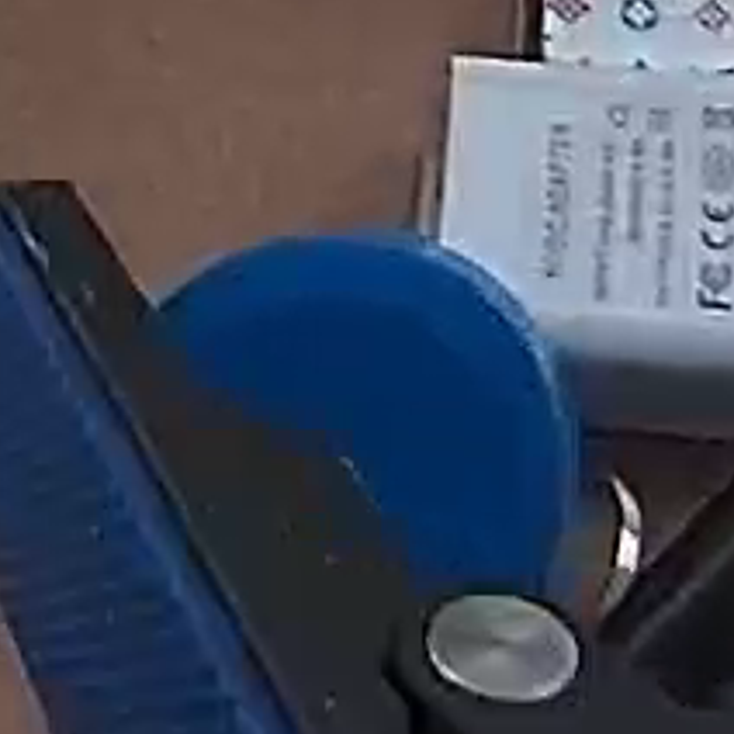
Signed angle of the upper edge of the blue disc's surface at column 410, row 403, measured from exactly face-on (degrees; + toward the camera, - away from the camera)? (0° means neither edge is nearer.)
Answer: 7
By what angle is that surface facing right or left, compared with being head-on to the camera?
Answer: Left by 6°.
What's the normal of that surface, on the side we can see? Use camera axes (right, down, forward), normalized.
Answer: [-0.12, 0.11, -0.99]
